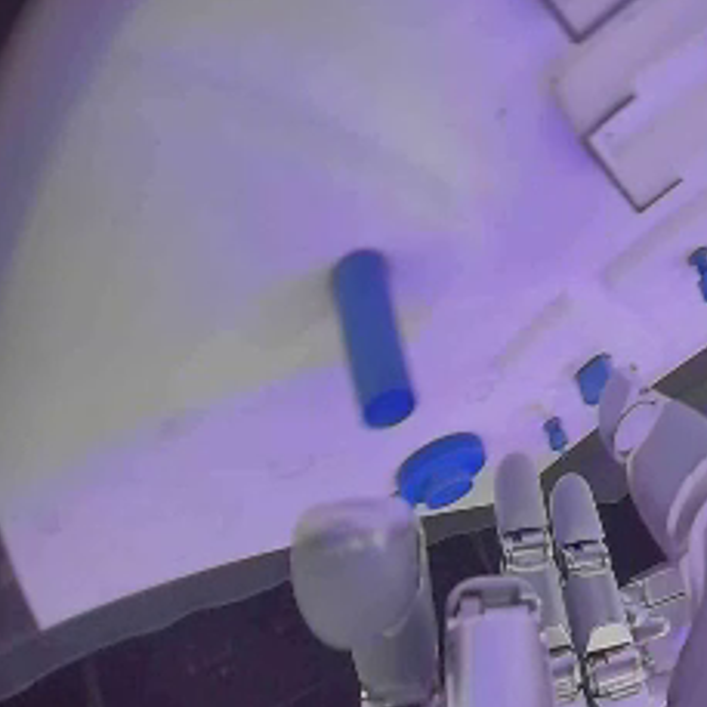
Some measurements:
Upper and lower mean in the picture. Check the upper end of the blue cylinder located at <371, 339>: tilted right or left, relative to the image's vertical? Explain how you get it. Ends: upper <356, 250>; lower <390, 425>
Result: left
